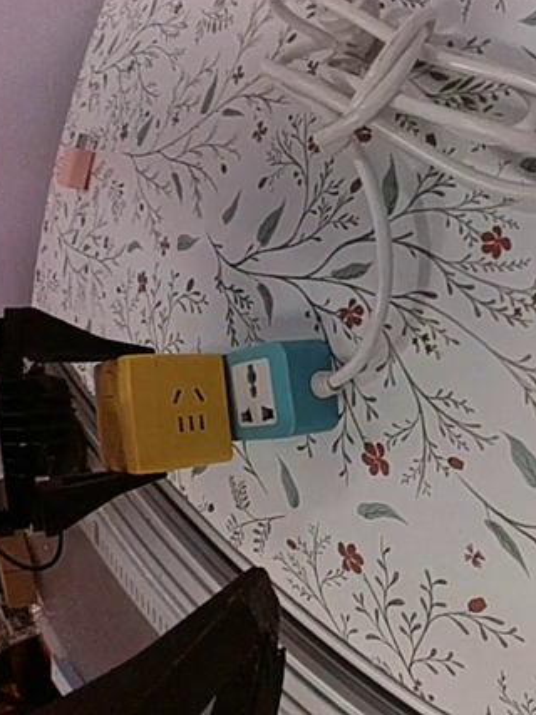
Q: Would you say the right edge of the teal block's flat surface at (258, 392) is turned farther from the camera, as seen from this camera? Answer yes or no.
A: No.
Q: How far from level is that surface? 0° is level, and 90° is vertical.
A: 2°.
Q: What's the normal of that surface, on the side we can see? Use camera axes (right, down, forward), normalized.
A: (-0.77, 0.01, -0.64)
